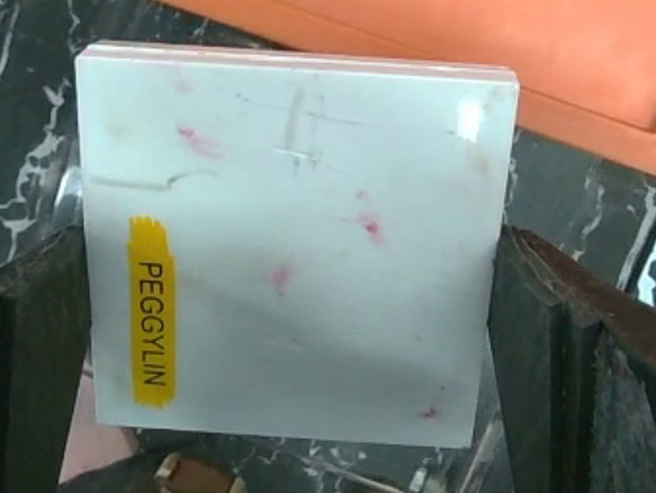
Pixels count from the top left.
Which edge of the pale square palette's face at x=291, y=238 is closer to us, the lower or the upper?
Upper

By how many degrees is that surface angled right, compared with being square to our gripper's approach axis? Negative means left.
-2

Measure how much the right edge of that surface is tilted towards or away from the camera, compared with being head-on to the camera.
4° towards

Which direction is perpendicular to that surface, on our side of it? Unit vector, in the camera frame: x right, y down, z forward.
x=-0.02, y=0.40, z=-0.92

